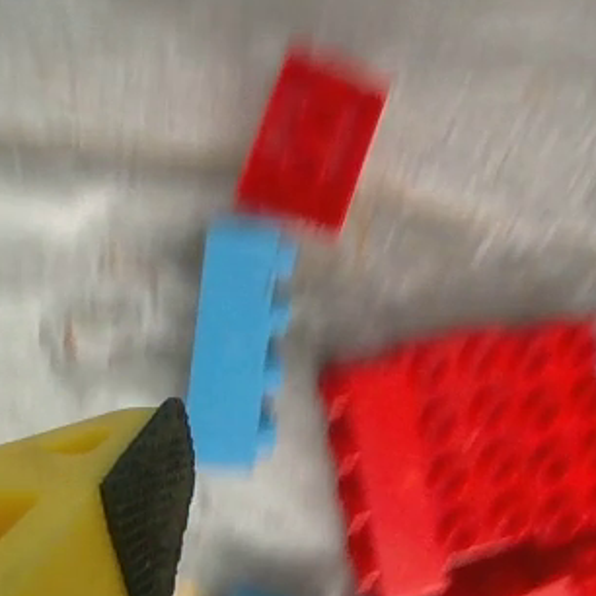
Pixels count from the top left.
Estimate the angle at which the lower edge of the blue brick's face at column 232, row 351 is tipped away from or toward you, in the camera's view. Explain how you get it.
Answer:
Normal (right, down, forward): [0.08, 0.09, -0.99]
Result: 9° away.
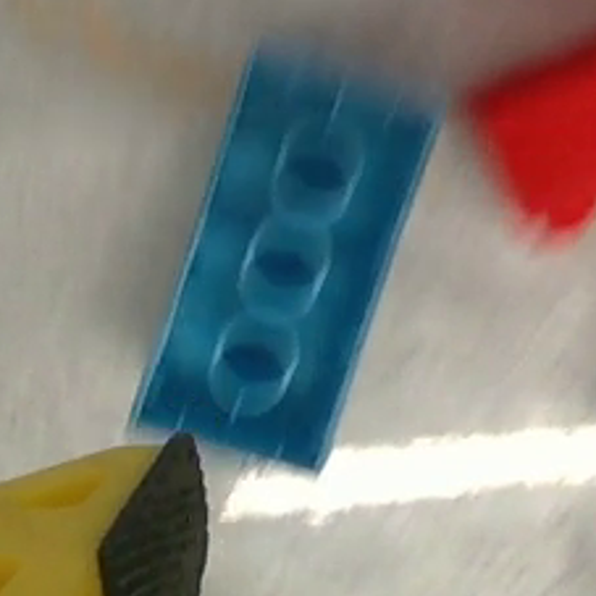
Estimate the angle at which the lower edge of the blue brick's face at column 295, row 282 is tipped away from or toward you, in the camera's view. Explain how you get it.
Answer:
Normal (right, down, forward): [-0.03, 0.27, -0.96]
Result: 15° away.
